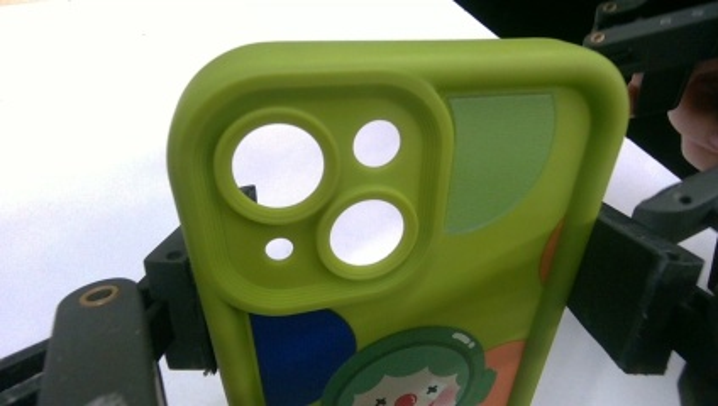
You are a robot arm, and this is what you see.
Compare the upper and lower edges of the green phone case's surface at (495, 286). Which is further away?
the lower edge

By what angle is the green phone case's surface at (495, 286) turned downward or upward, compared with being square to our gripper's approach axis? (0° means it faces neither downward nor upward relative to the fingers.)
8° downward

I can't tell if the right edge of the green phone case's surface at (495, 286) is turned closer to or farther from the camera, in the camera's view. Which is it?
farther from the camera

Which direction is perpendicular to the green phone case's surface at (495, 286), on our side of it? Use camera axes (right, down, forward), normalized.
x=0.21, y=0.44, z=-0.87

